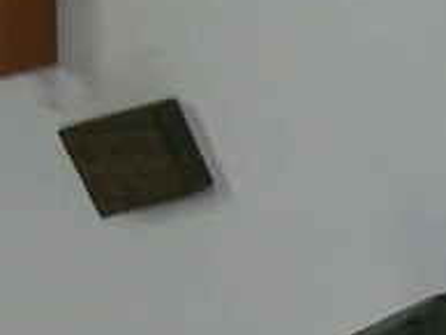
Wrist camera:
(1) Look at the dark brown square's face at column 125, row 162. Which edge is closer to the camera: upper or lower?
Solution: upper
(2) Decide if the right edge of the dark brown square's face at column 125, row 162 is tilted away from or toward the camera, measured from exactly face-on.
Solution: toward
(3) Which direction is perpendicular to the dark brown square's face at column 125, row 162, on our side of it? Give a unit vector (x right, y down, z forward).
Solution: [-0.40, 0.27, -0.88]
